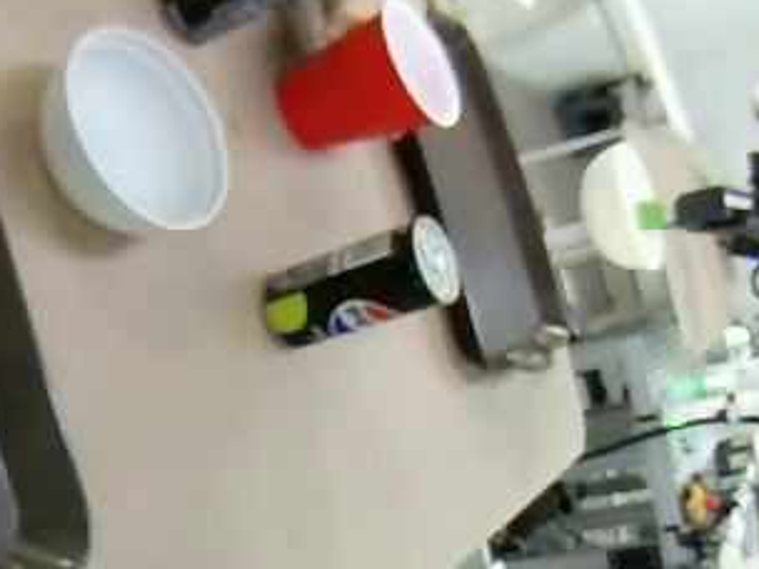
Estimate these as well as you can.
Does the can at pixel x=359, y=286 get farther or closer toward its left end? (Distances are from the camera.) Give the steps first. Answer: Ends: left x=265, y=319; right x=455, y=254
Axis, right to left (right, down, forward): (-0.85, 0.30, 0.44)
Result: Farther.
